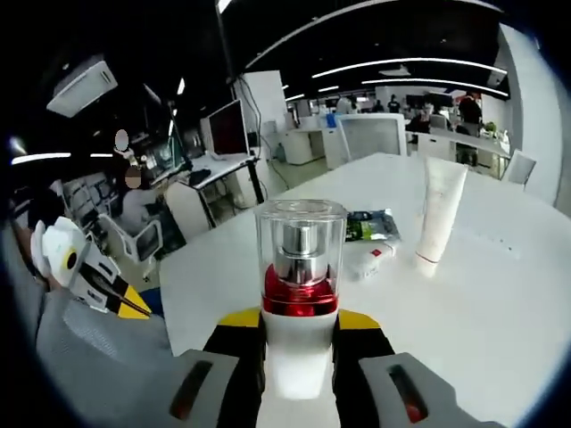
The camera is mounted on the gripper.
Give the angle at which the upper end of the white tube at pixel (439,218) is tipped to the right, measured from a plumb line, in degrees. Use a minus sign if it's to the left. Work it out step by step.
Ends: upper (447,160); lower (422,275)
Axis, lower to upper (right, down, forward): x=-0.18, y=-0.88, z=-0.43
Up: x=-0.22, y=-0.86, z=-0.46
Result: 0

